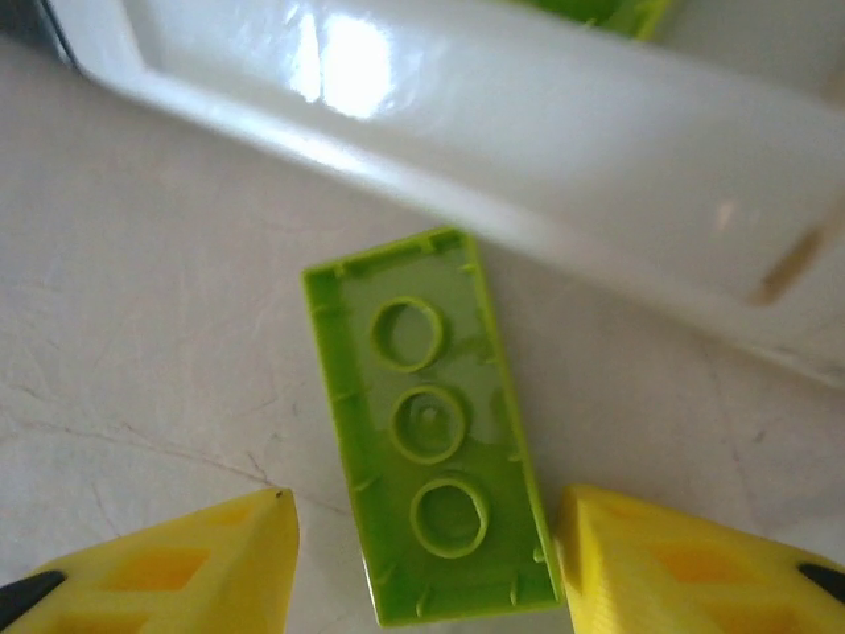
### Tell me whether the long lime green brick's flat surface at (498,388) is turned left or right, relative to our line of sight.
Left

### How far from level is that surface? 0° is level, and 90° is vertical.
4°

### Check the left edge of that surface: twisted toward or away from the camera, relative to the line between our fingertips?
Away

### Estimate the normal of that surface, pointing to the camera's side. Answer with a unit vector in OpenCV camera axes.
(-0.29, -0.04, -0.95)

